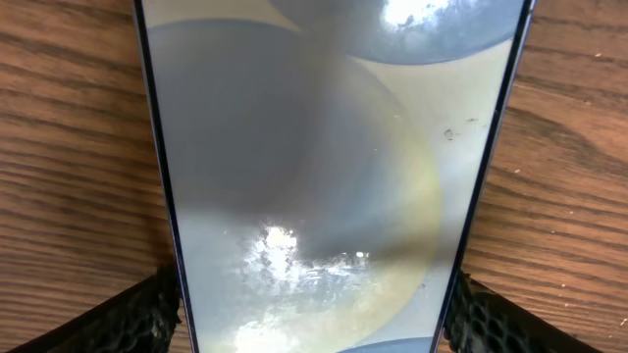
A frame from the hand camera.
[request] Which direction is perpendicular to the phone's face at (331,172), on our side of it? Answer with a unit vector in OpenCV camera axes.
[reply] [0.03, 0.42, -0.91]
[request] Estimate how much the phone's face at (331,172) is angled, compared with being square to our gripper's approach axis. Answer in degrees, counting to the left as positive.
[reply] -2
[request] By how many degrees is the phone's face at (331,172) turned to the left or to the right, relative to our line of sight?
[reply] 5 degrees to the right.
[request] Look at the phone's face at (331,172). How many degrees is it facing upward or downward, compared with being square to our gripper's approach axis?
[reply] 1 degree upward.
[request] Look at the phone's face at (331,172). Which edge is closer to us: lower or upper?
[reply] The upper edge.
